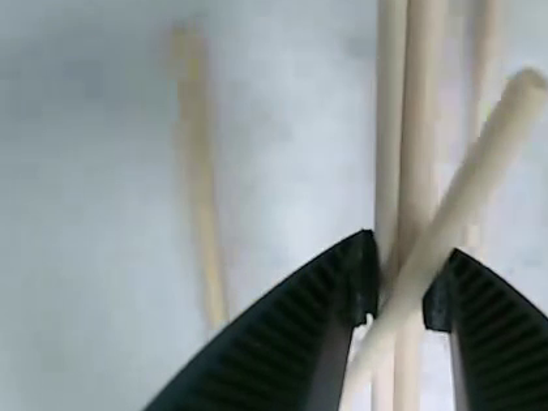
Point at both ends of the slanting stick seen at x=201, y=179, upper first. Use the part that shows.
x=185, y=26 and x=216, y=328
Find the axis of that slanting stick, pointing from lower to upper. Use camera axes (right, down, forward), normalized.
(-0.07, -0.95, -0.30)
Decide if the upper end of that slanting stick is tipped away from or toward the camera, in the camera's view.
toward the camera
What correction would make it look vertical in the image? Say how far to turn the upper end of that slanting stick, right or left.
turn it 6 deg right
